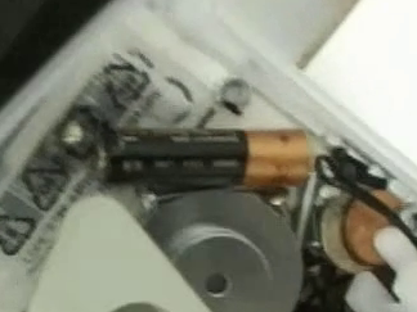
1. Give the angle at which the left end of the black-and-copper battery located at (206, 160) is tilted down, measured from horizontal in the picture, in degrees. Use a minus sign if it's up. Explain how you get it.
Ends: left (105, 158); right (314, 162)
Result: -1
